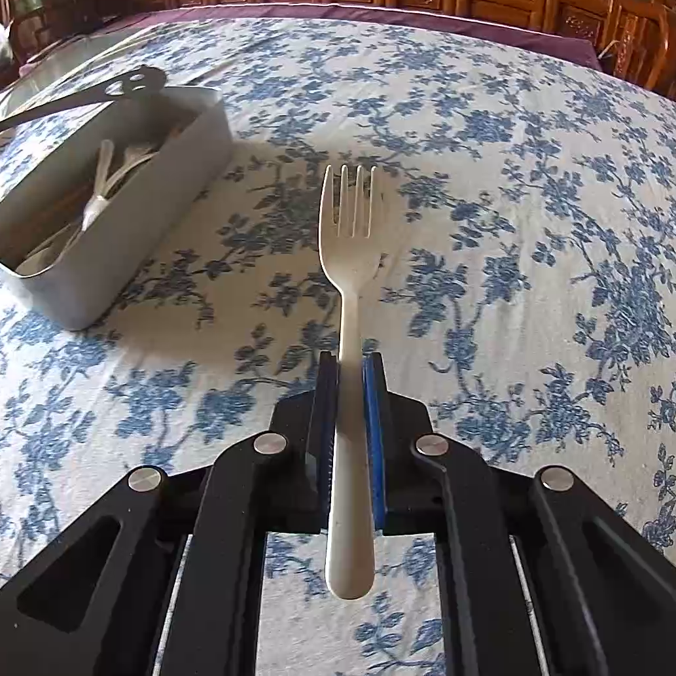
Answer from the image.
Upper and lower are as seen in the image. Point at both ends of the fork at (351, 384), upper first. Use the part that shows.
(347, 165) and (356, 599)
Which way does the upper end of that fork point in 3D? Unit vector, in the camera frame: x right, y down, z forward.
(0.00, -0.83, 0.55)
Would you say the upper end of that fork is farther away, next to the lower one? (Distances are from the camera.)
Yes.
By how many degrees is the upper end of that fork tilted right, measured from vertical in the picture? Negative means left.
-1
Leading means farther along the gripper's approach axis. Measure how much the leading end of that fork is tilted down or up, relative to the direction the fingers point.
32° up.
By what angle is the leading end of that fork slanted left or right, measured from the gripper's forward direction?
1° left.
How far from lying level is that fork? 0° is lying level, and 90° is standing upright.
3°.
